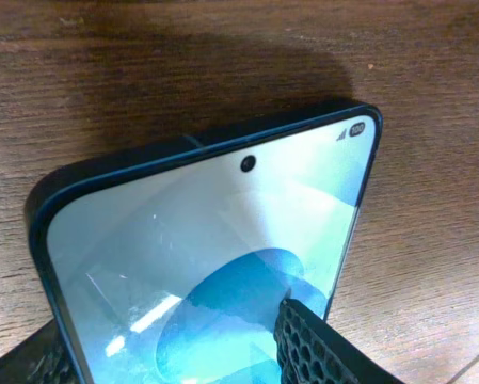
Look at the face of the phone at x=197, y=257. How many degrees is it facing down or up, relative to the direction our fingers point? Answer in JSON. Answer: {"direction": "down", "degrees": 2}
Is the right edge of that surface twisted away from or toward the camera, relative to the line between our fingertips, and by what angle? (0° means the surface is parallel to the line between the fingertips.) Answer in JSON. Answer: {"direction": "away", "degrees": 22}
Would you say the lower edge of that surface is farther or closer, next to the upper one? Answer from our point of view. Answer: farther
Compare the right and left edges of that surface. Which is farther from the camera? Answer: right
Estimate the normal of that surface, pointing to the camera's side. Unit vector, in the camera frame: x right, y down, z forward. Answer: [0.46, 0.45, -0.77]
